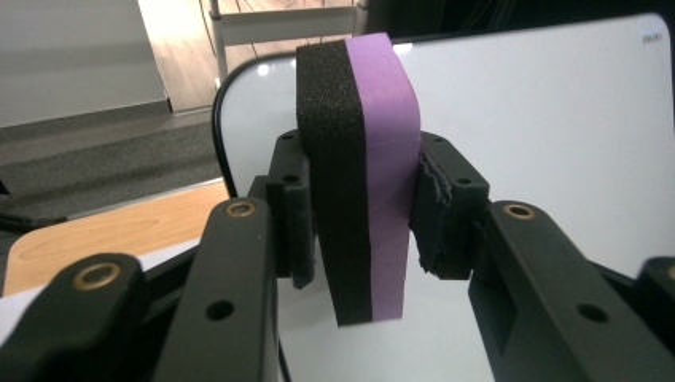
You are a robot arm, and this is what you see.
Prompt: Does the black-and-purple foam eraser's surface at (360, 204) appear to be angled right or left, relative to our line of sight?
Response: Right.

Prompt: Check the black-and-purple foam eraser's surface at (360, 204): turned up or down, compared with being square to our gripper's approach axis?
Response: Down.

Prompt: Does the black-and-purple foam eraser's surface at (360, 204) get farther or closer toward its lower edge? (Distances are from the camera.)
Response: Farther.

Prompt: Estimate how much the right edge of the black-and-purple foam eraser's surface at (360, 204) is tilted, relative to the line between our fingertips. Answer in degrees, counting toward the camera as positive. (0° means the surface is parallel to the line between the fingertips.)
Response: -5

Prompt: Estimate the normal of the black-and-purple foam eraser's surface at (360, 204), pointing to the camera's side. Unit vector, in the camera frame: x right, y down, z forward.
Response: (0.08, 0.54, -0.84)

